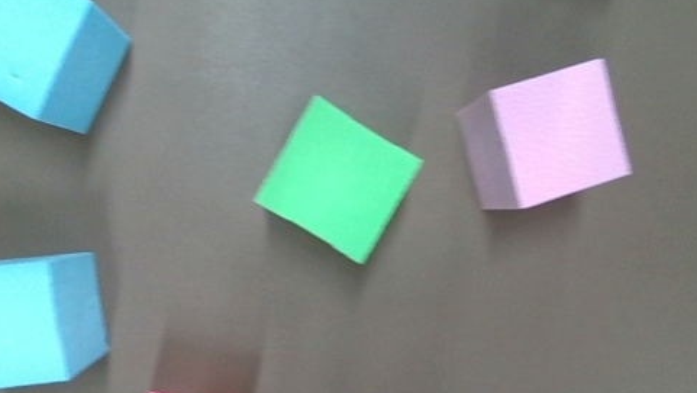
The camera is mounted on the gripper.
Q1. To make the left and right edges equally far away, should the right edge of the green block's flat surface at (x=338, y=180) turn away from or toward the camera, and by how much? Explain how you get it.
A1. Normal (right, down, forward): (0.06, -0.02, -1.00)
Result: turn it 3° toward the camera

